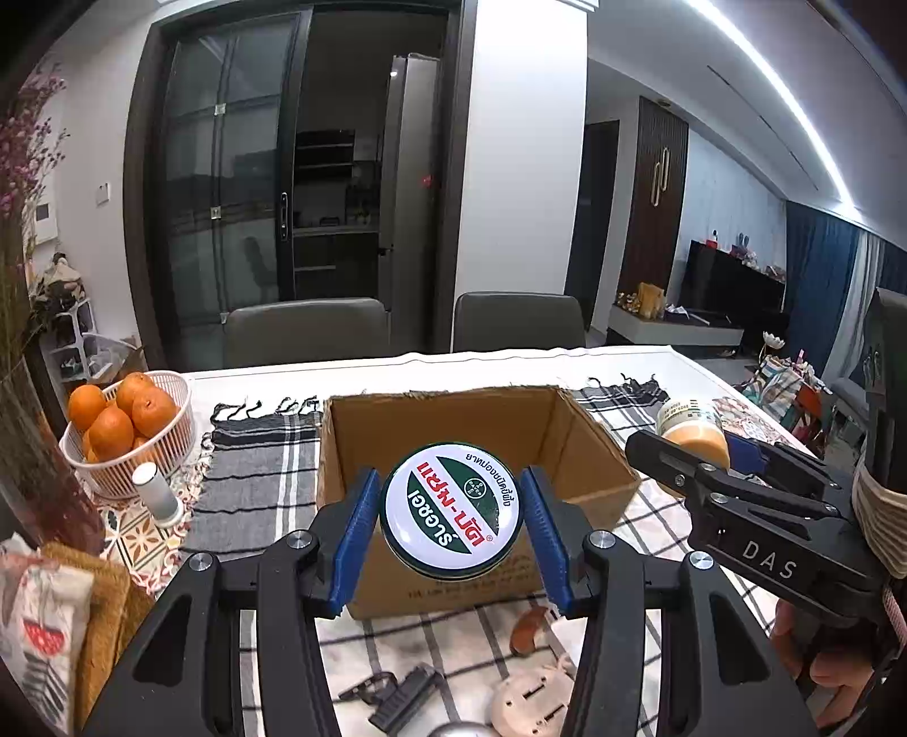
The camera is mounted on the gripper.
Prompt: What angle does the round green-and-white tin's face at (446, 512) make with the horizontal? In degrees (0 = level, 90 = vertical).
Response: 24°

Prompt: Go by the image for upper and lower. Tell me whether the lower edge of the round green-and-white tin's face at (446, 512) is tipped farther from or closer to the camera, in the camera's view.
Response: closer

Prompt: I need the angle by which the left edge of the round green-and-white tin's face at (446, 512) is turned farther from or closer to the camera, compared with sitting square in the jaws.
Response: 3° closer

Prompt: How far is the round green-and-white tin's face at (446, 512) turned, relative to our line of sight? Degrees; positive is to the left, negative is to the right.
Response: -3

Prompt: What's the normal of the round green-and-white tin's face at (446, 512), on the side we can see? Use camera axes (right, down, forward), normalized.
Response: x=0.07, y=-0.63, z=-0.78

